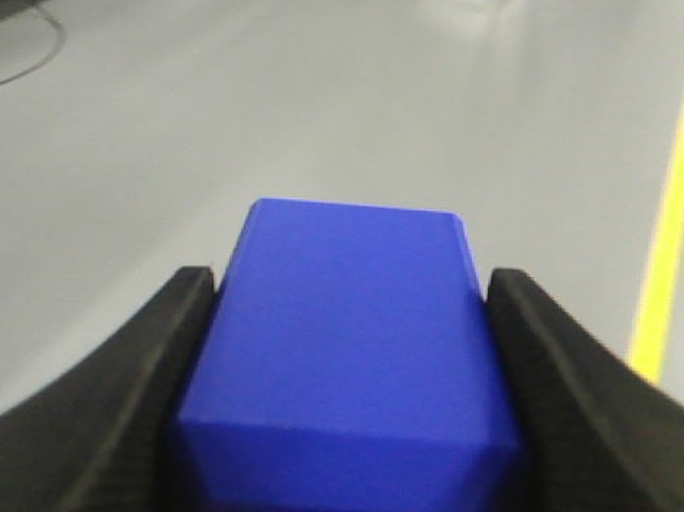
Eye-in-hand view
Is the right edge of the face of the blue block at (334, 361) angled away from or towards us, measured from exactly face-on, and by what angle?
1 degree away
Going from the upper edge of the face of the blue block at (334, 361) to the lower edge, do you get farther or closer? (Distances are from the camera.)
closer
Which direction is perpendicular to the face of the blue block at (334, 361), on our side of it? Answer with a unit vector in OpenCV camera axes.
(0.01, -0.90, -0.44)
